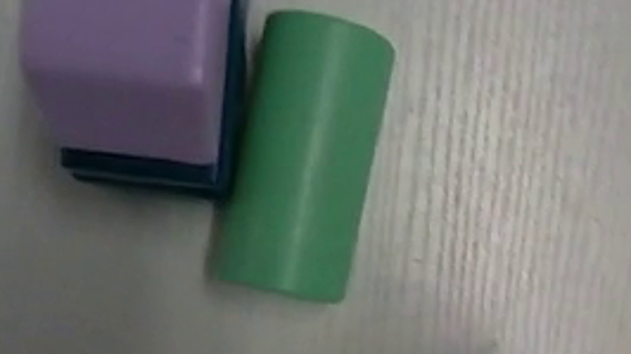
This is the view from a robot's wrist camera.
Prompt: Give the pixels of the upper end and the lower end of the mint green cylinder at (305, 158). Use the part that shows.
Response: (333, 17) and (279, 294)

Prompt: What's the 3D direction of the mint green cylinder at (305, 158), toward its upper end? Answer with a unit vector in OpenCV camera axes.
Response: x=0.21, y=-0.98, z=0.05

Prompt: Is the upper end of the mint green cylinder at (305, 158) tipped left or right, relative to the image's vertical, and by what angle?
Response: 11° right

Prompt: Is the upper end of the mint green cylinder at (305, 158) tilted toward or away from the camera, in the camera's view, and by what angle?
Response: 4° away from the camera

